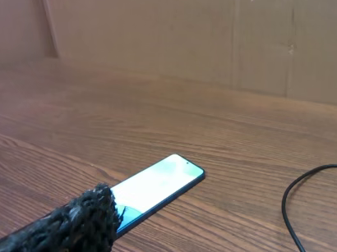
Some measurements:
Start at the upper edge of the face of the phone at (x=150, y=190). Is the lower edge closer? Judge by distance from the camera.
yep
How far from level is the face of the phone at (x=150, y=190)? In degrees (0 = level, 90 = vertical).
1 deg
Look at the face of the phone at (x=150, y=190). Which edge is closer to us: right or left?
right
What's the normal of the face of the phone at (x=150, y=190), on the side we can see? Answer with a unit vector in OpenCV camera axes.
[-0.14, -0.87, -0.47]
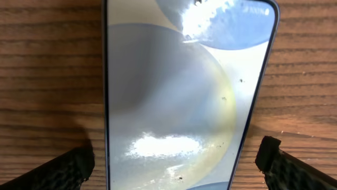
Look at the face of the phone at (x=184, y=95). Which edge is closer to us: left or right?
left
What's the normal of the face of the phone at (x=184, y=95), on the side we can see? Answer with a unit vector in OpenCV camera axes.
[0.09, 0.36, -0.93]
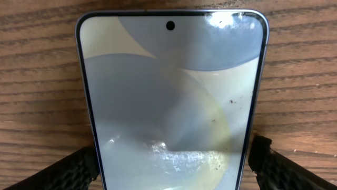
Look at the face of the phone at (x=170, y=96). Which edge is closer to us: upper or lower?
upper
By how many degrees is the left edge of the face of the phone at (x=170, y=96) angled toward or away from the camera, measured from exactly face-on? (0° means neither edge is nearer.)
0 deg
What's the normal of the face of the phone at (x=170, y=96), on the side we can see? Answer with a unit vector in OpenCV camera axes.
[-0.02, 0.35, -0.94]
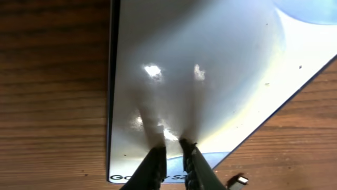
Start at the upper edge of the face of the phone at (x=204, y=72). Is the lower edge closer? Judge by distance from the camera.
nope
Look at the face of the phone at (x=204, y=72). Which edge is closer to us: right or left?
left
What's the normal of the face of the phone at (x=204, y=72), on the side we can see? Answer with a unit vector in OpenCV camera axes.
[0.07, 0.69, -0.72]
